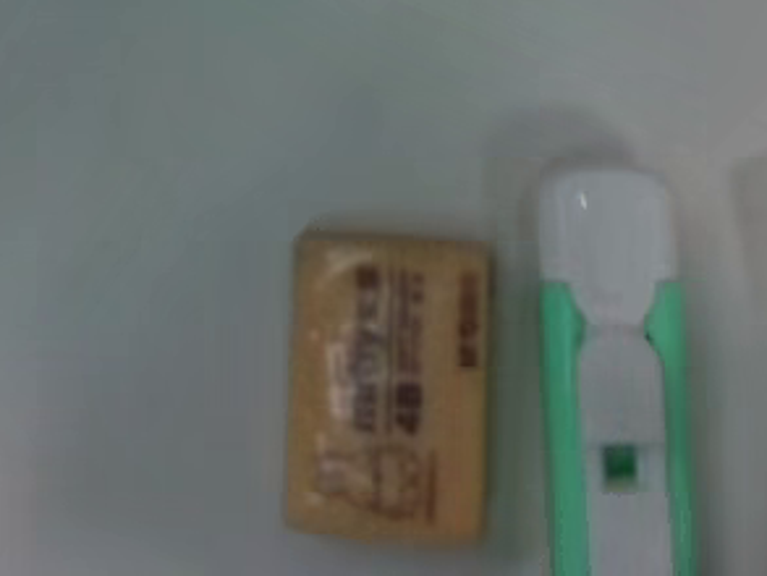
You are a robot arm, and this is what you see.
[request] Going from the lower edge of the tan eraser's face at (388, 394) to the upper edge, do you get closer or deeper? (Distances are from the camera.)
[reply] Closer.
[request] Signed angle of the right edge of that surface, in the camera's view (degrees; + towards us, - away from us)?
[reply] 1
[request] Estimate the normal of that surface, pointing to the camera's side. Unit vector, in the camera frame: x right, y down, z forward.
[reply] (-0.02, 0.08, -1.00)
